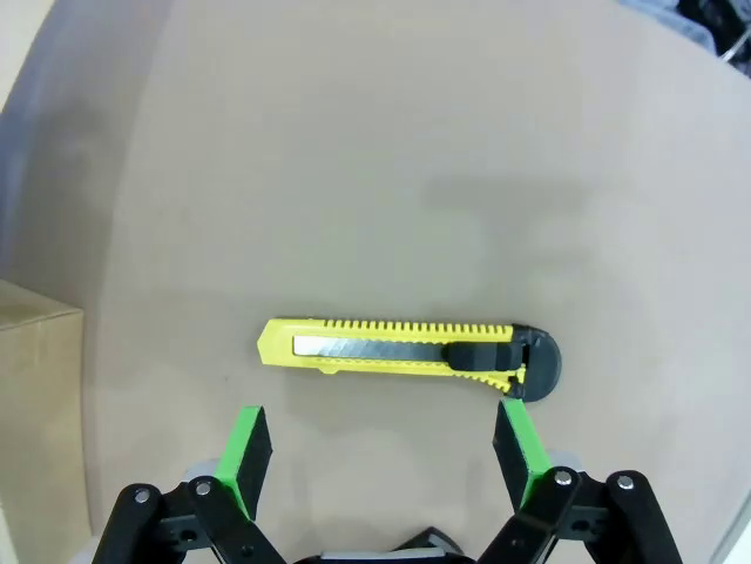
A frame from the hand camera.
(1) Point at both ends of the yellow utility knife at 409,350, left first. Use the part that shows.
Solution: 258,337 and 561,359
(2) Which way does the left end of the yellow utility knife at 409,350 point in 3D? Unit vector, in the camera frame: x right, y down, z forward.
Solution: x=-1.00, y=-0.07, z=0.06
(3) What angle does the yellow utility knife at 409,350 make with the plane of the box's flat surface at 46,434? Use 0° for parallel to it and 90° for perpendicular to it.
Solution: 81 deg
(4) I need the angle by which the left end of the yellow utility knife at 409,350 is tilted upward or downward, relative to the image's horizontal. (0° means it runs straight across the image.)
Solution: up by 4 deg
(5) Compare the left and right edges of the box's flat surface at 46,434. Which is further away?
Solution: right
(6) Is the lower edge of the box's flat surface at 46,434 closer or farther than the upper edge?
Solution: farther
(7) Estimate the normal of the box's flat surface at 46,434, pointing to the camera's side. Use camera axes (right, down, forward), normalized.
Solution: x=0.97, y=0.23, z=-0.03
